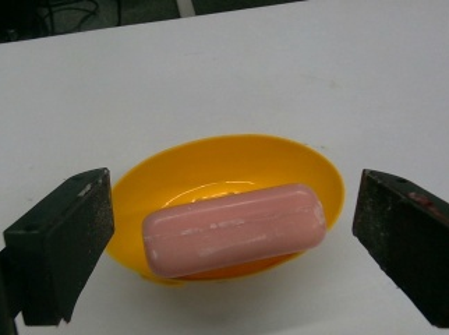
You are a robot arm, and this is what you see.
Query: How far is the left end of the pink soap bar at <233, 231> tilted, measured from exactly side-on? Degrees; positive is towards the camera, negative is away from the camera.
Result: 8
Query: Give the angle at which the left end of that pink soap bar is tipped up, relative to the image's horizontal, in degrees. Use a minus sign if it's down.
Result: -12
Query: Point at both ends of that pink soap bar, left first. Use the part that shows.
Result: <145, 249> and <323, 211>
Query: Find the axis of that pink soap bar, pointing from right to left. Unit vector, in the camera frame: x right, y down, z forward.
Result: [-0.97, 0.19, -0.15]
